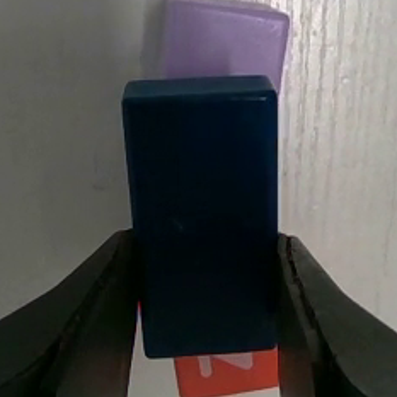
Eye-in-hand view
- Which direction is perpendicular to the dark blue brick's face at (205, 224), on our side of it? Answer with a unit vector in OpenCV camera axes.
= (0.04, 0.41, -0.91)
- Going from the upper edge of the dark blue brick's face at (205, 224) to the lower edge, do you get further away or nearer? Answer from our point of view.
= further away
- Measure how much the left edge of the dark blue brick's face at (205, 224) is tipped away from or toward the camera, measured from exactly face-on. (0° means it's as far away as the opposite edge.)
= toward the camera by 3°
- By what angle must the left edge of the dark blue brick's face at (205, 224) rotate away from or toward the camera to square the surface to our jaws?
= turn it away from the camera by 6°
